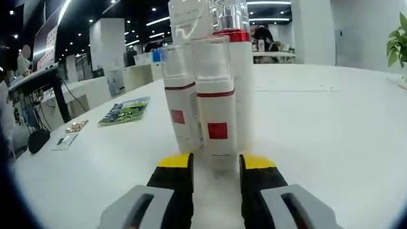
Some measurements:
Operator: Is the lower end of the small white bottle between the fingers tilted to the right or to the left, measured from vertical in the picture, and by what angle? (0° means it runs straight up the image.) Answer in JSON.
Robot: {"direction": "right", "degrees": 6}
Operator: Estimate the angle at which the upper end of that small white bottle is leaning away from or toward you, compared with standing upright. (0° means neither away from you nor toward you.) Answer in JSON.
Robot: {"direction": "away", "degrees": 7}
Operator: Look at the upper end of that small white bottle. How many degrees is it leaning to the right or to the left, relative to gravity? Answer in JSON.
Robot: {"direction": "left", "degrees": 1}
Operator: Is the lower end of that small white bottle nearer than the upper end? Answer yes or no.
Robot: No.
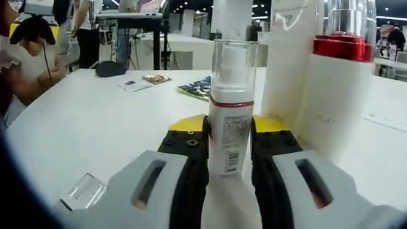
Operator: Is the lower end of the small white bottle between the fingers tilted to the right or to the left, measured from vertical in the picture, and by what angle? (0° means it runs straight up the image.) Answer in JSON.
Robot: {"direction": "left", "degrees": 4}
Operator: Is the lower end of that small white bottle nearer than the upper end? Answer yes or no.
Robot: No.
